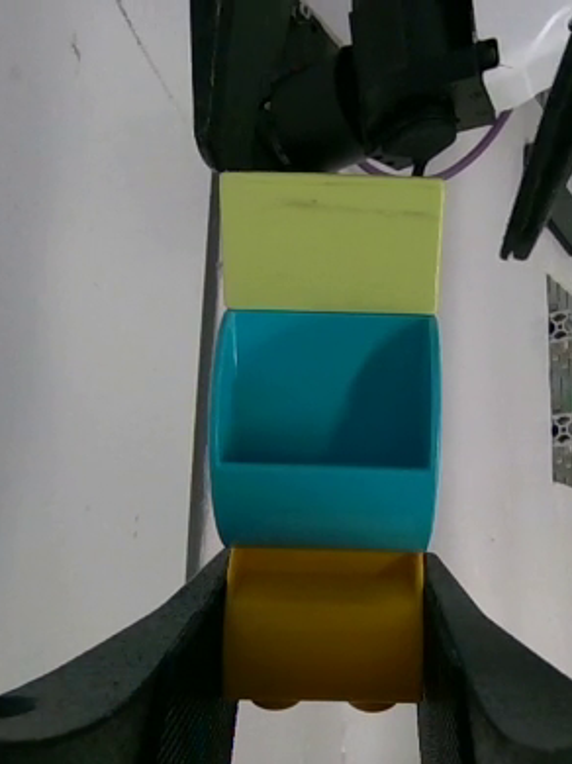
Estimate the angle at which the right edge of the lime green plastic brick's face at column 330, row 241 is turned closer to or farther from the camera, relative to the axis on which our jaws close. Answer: 0 degrees
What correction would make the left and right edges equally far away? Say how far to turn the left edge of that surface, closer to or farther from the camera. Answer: turn it 3 degrees closer to the camera
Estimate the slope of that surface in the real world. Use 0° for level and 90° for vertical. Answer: 61 degrees
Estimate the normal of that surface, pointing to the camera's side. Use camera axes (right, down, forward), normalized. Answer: (-0.10, 0.29, -0.95)
